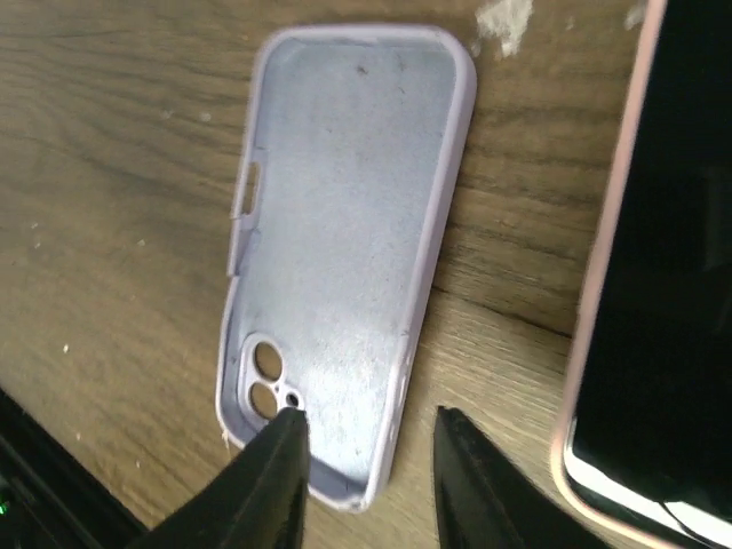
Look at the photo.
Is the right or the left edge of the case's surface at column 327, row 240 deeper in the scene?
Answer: The left edge.
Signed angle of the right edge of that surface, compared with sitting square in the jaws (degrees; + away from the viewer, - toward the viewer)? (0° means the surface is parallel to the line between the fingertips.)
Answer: -32
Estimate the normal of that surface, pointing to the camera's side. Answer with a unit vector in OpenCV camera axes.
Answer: [-0.54, 0.09, -0.84]
